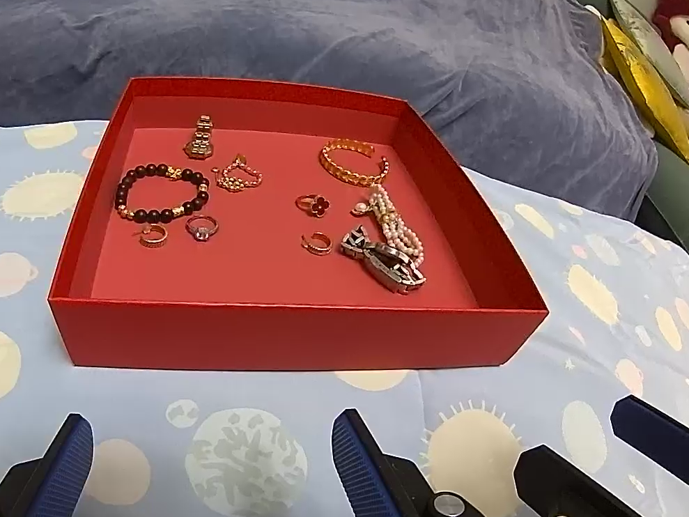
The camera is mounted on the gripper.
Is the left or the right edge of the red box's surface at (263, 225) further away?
the right edge
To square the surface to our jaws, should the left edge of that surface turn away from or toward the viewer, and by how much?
turn it away from the viewer by 2°
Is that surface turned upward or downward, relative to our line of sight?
upward
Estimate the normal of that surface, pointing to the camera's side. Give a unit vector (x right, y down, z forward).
[0.27, -0.70, -0.66]
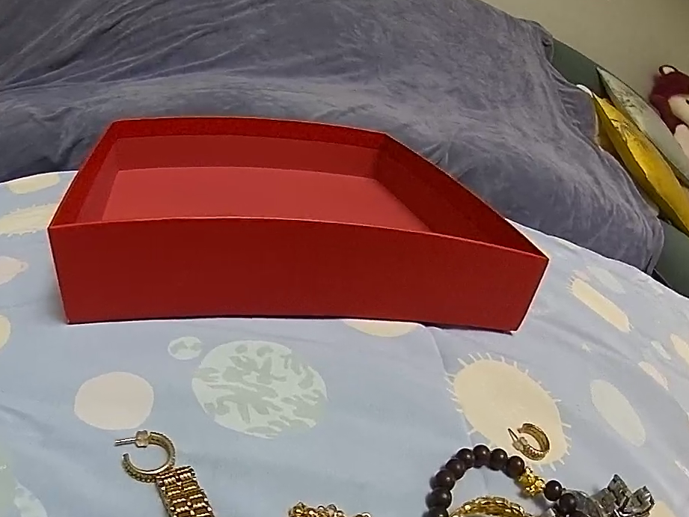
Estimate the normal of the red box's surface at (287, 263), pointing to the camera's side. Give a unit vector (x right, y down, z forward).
[0.28, 0.49, -0.83]
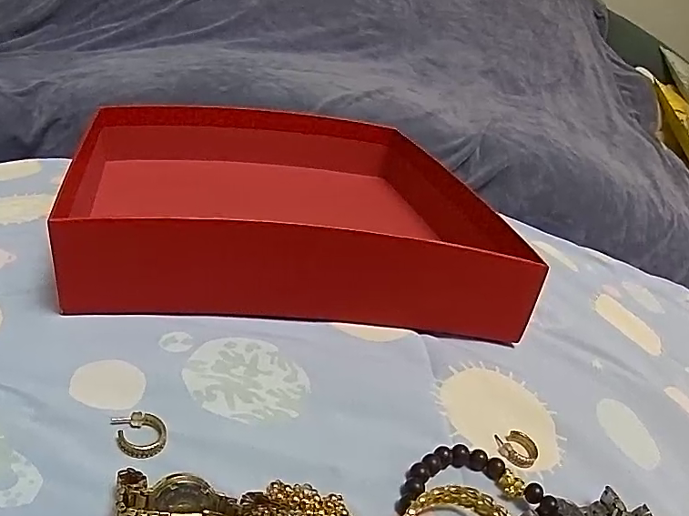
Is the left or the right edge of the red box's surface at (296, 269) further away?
the right edge
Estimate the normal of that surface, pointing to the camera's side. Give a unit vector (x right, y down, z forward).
[0.24, 0.47, -0.85]
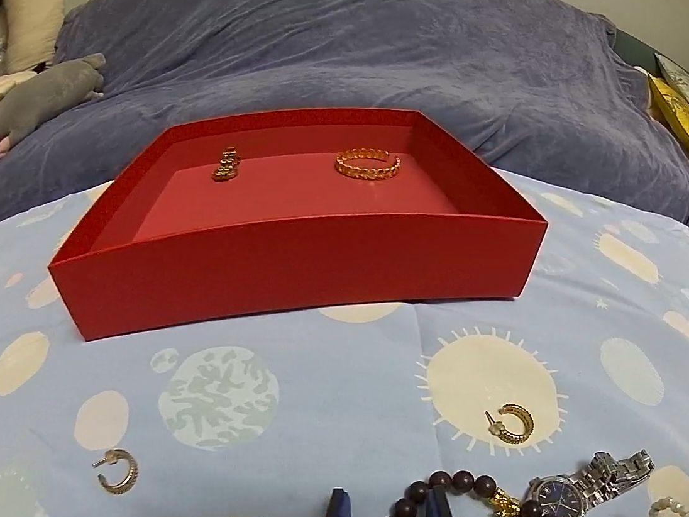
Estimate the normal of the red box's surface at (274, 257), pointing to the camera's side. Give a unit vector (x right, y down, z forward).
[0.13, 0.56, -0.82]
